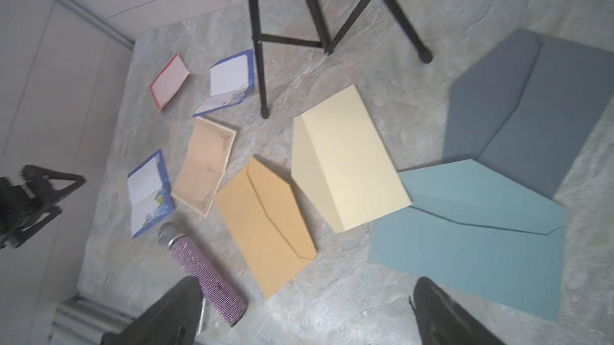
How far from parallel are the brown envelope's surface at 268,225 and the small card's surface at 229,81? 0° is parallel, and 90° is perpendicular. 1°
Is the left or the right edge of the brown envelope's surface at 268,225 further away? Left
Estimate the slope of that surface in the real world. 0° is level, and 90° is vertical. 0°
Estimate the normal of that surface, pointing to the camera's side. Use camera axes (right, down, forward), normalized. x=-0.34, y=-0.17, z=-0.93
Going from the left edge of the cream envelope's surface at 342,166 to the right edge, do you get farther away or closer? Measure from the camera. Closer
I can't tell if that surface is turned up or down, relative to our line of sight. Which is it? Up
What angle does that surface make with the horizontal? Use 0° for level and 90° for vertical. 0°
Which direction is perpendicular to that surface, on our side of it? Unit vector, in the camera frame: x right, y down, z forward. x=-0.34, y=-0.17, z=-0.92
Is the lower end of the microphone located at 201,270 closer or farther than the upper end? Closer
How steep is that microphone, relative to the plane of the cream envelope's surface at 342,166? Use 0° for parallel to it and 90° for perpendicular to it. 4°
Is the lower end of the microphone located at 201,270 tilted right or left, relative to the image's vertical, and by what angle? Right by 40°
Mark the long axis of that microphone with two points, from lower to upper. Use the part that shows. 240,318 and 162,224
